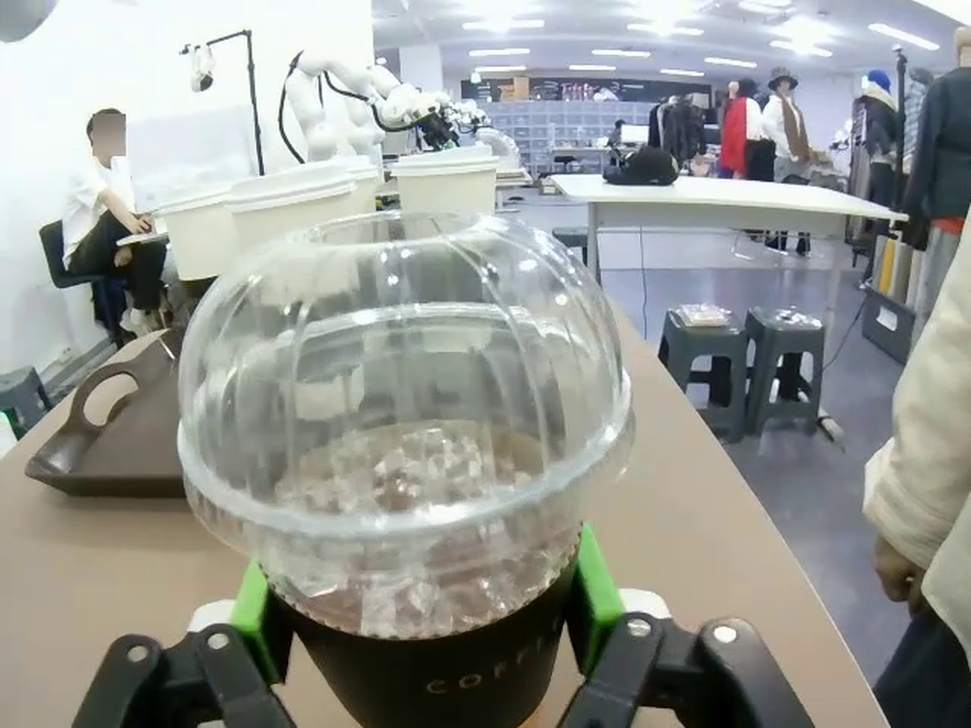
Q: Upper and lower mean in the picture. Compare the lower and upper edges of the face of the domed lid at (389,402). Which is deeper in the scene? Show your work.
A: Normal (right, down, forward): (0.04, -0.31, -0.95)
Result: Upper
